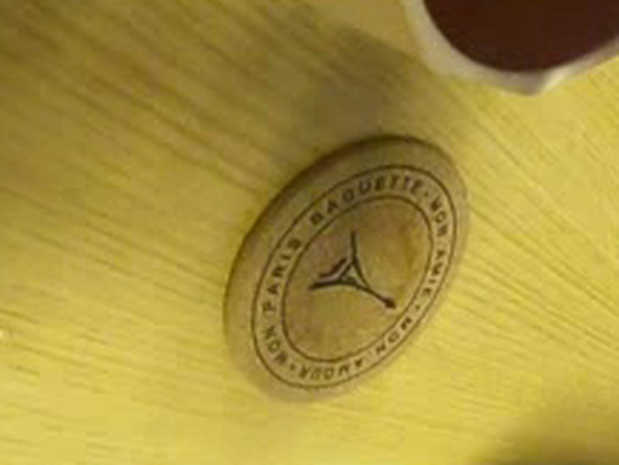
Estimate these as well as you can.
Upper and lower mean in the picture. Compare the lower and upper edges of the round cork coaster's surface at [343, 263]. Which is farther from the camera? The lower edge
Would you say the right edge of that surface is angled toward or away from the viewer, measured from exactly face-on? Away from the viewer
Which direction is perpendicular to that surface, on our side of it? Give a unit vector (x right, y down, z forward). x=0.59, y=0.29, z=-0.75
